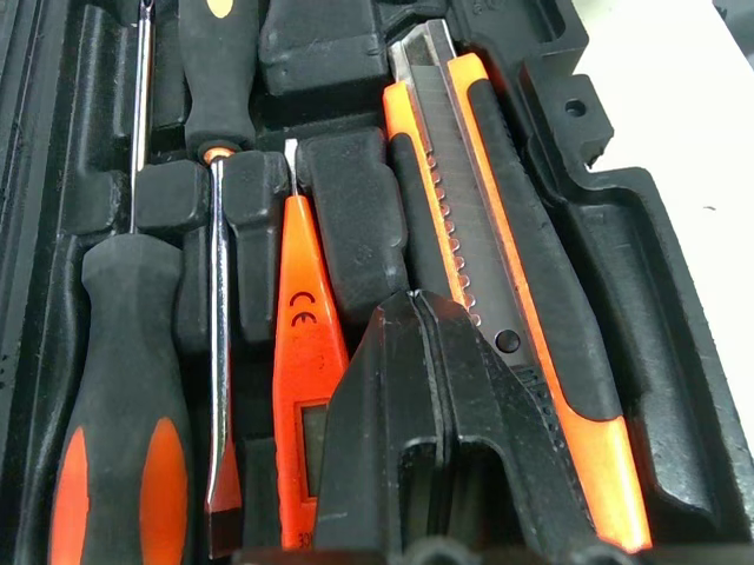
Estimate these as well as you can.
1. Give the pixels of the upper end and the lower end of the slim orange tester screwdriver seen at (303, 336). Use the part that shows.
(304, 141) and (303, 548)
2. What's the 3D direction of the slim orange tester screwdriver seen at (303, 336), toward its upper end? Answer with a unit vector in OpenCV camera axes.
(-0.05, -0.93, 0.37)
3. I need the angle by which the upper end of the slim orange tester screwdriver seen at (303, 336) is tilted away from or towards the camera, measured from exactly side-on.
away from the camera by 19°
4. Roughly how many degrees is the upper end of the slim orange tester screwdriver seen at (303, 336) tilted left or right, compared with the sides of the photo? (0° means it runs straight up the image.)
0°
